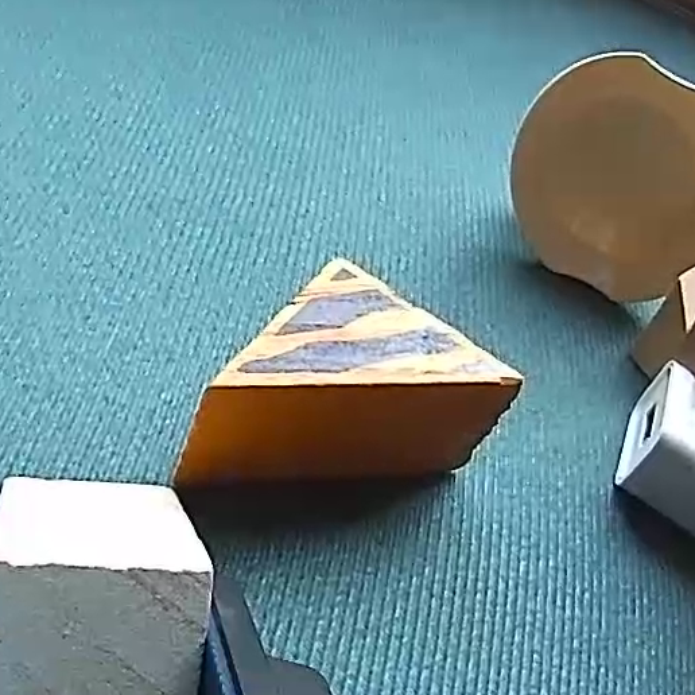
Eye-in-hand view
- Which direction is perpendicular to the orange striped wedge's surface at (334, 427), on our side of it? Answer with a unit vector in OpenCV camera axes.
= (0.27, 0.75, -0.60)
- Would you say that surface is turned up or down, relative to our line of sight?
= Down
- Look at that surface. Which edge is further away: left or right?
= The right edge
